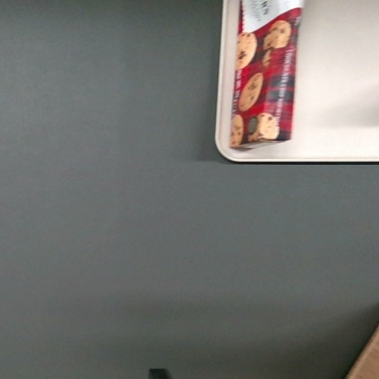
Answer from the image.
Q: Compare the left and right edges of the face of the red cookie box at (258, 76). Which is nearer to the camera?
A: Right
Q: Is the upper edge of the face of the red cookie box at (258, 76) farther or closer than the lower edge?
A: Farther
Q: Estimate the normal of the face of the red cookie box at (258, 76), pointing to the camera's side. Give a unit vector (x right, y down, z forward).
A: x=-0.84, y=-0.08, z=-0.54
